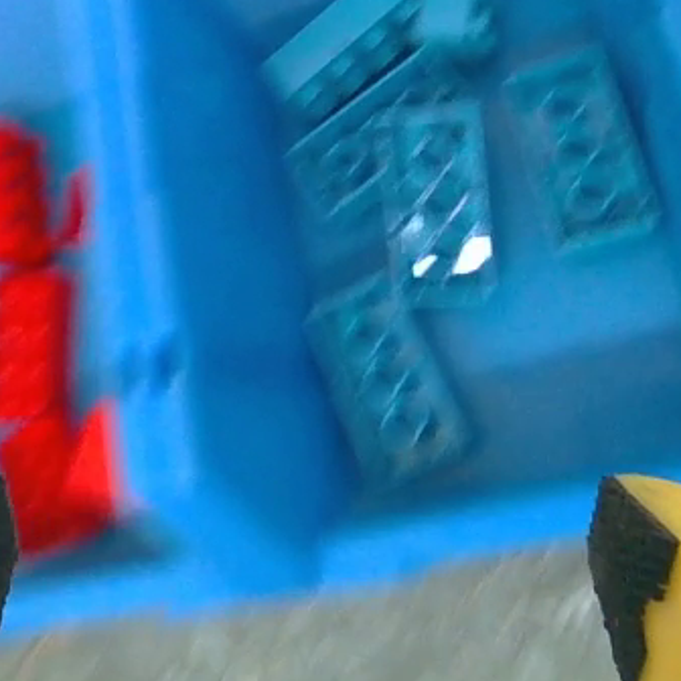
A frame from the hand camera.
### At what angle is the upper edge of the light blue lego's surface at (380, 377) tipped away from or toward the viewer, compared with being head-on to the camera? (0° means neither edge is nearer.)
away from the viewer by 2°

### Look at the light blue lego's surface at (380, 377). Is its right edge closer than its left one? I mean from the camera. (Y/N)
Y

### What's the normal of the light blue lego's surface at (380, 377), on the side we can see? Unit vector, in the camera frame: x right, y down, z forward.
x=-0.22, y=-0.08, z=-0.97

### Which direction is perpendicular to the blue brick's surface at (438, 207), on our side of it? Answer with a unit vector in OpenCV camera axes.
x=-0.26, y=0.19, z=-0.95

